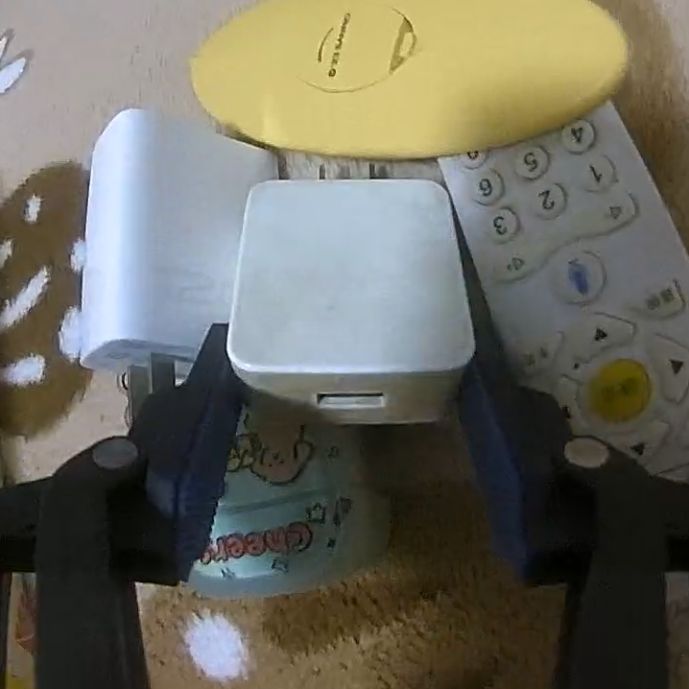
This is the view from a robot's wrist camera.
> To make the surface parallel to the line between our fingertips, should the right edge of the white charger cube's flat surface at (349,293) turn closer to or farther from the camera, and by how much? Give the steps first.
Normal (right, down, forward): (-0.03, -0.50, -0.86)
Line between the fingertips: (1.00, 0.00, 0.00)
Result: Turn it 2 deg farther from the camera.
